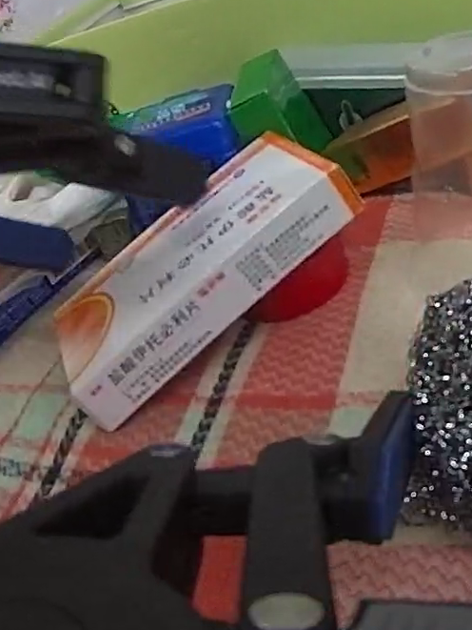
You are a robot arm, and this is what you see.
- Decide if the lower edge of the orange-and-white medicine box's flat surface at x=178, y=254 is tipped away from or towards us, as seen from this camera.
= Towards
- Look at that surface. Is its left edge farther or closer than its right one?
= Farther
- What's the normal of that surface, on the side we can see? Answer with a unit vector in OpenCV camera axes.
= x=-0.57, y=-0.59, z=-0.57
